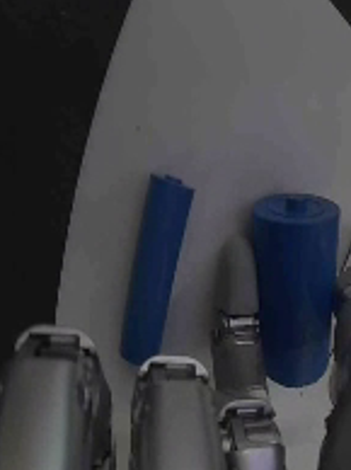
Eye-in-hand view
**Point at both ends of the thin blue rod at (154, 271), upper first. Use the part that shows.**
(175, 177) and (138, 367)

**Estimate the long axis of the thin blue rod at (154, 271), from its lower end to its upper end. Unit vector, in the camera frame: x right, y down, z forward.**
x=0.26, y=-0.95, z=-0.17

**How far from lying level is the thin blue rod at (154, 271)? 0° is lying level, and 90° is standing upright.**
1 degree

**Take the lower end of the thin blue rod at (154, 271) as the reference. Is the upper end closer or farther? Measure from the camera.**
closer

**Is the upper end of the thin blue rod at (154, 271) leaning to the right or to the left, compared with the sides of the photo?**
right

